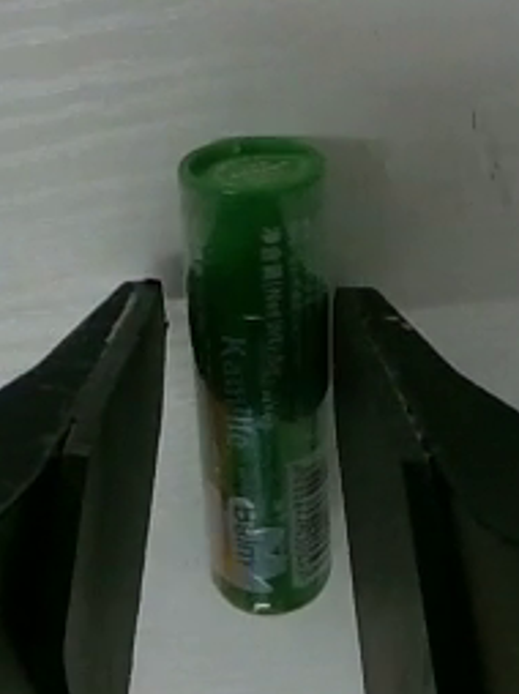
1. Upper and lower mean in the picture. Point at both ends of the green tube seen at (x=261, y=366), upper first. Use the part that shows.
(x=242, y=138) and (x=282, y=613)
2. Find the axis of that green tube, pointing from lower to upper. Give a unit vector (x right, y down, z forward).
x=-0.08, y=-0.88, z=-0.47
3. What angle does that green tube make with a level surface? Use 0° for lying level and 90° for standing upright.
2 degrees
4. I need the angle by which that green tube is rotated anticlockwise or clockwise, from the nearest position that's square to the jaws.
5 degrees anticlockwise
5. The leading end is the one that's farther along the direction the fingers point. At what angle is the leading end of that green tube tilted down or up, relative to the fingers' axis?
59 degrees up
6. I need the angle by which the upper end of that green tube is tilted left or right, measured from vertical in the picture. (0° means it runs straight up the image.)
5 degrees left
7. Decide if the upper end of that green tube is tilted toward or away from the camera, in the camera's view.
toward
